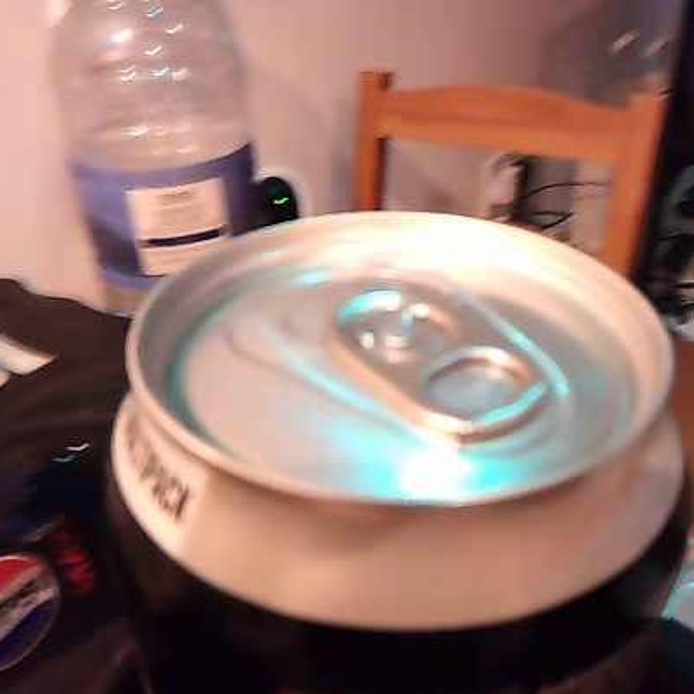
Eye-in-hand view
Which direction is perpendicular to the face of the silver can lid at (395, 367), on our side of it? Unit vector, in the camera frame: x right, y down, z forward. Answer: x=0.01, y=-0.83, z=-0.56
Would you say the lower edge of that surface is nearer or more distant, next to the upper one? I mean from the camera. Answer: nearer
